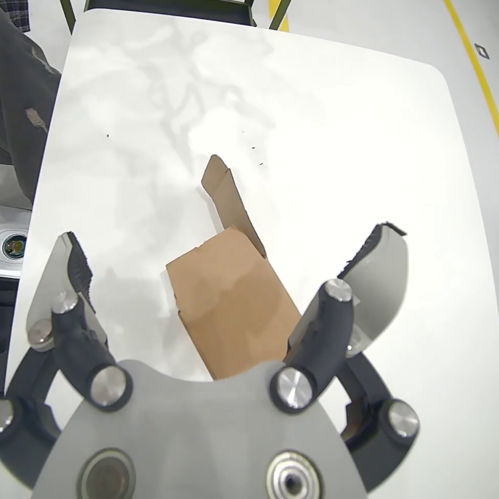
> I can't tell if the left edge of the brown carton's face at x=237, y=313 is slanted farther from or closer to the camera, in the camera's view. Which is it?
closer
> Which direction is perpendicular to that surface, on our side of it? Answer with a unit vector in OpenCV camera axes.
x=0.22, y=-0.22, z=-0.95
